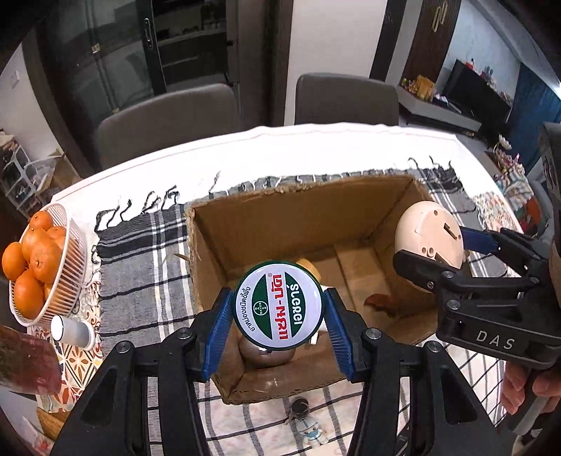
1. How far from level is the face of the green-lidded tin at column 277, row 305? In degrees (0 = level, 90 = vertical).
14°.
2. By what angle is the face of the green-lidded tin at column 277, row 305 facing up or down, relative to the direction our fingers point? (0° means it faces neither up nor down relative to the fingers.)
Up by 30°.
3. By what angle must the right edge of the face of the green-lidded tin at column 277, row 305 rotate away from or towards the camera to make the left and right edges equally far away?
Turn it towards the camera by 1°.
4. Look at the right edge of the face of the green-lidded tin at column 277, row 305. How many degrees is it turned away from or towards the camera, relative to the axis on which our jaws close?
0°.
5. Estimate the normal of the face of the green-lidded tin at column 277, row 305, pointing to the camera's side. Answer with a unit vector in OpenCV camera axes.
[0.03, -0.30, -0.95]
